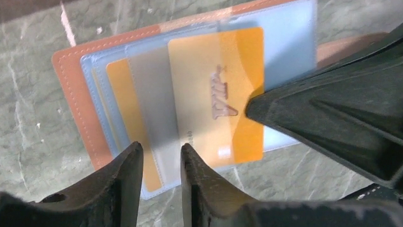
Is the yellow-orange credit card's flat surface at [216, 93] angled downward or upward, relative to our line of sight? downward
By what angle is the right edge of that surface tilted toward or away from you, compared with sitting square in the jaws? 13° away from me
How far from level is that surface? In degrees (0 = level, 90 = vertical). 7°
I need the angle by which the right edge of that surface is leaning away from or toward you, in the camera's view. 22° away from me
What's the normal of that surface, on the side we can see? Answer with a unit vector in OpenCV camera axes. x=0.31, y=0.33, z=-0.89
